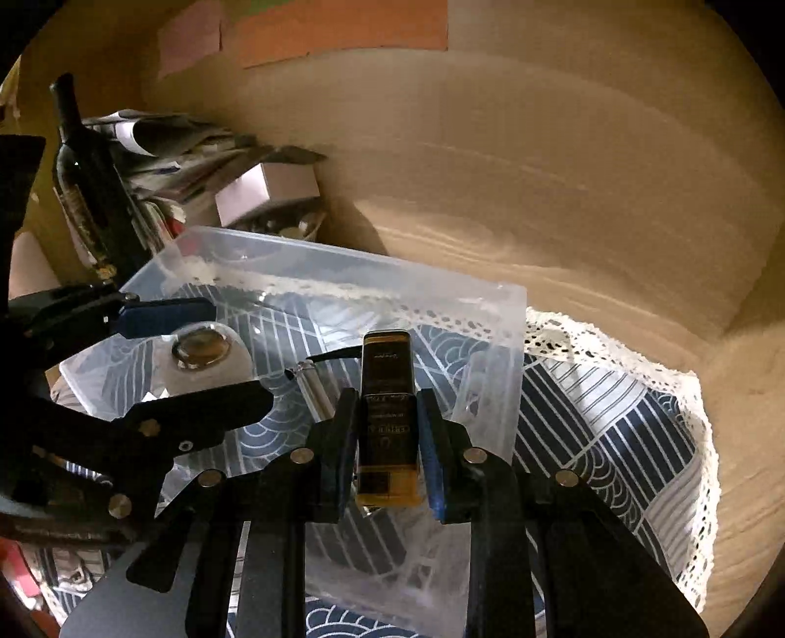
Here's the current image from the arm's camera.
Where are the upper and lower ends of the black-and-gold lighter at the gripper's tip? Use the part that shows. 387,330 and 386,506
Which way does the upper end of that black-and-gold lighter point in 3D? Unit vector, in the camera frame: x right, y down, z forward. (-0.01, -0.74, 0.67)
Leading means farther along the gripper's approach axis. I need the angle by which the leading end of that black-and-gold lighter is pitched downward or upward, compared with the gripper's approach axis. 34 degrees upward.
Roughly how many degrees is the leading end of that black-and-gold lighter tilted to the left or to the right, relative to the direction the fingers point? 0 degrees.
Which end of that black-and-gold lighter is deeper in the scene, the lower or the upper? The upper end.
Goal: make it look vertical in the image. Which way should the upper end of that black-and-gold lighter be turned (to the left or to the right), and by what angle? 0 degrees.
